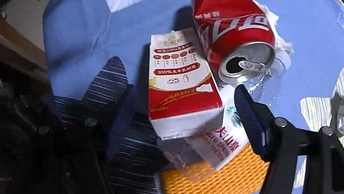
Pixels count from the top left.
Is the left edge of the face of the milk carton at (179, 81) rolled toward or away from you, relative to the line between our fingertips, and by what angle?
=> 7 degrees away
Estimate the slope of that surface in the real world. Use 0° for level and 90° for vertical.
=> 34 degrees
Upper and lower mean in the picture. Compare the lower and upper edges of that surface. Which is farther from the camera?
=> upper
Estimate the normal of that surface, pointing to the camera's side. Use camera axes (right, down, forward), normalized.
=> (-0.16, -0.64, -0.76)
